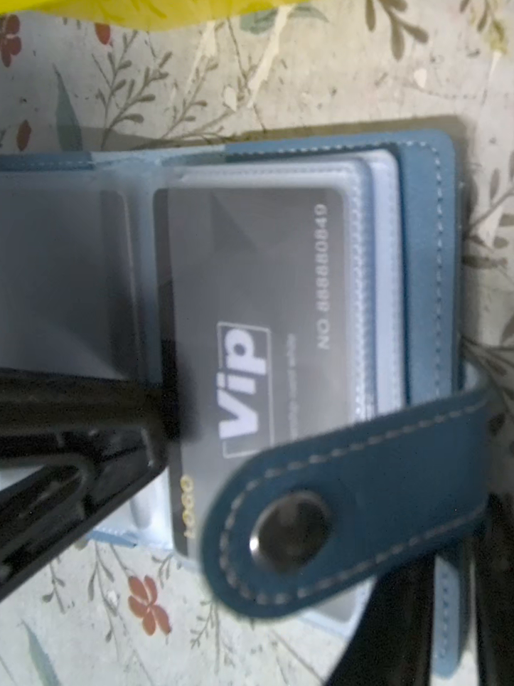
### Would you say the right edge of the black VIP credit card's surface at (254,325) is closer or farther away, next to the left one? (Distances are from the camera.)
closer

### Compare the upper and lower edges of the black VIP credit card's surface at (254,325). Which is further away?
the lower edge

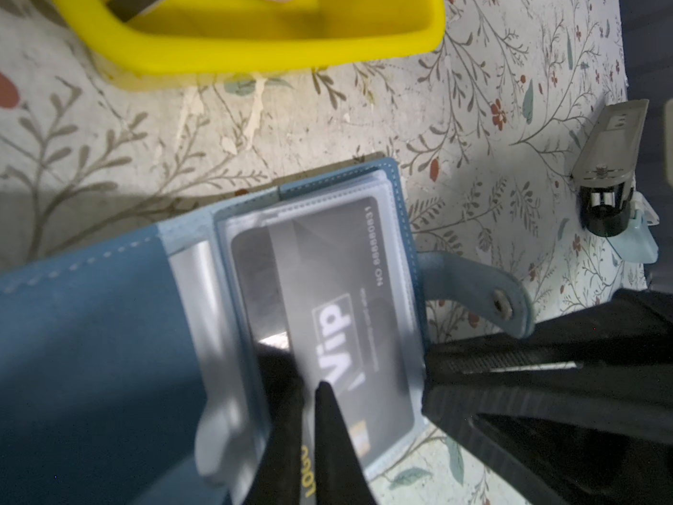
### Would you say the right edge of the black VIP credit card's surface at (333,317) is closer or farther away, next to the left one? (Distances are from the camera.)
farther away

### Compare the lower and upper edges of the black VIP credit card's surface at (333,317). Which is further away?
the lower edge

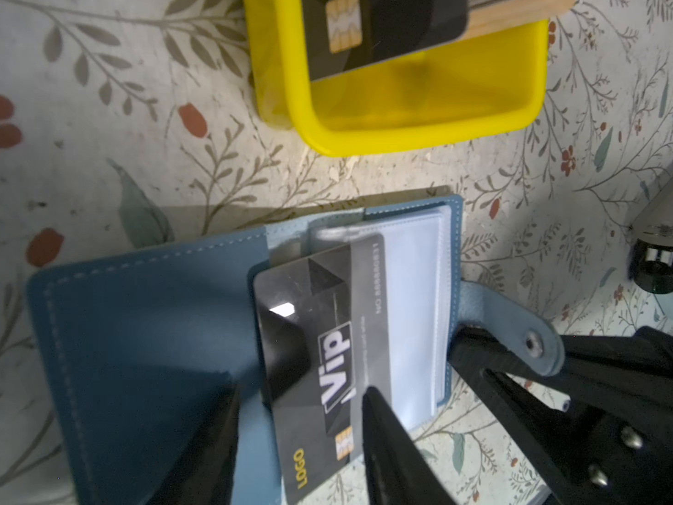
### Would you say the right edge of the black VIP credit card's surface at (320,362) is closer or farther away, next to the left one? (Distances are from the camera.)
farther away

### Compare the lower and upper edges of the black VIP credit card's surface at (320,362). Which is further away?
the lower edge

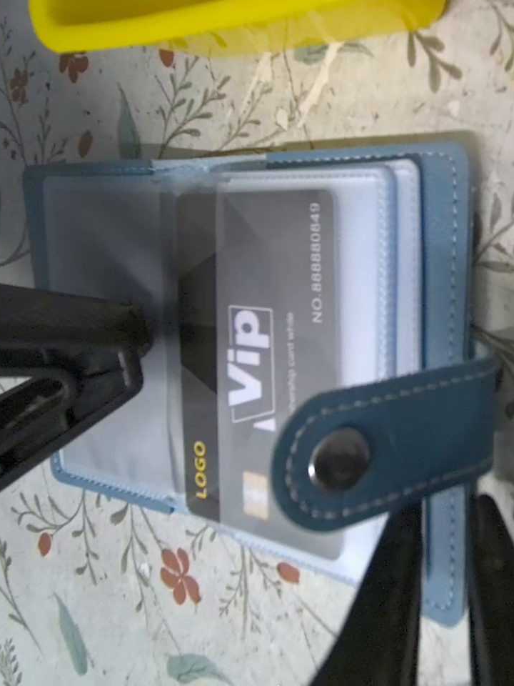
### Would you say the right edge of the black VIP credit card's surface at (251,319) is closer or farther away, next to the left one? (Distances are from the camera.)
closer

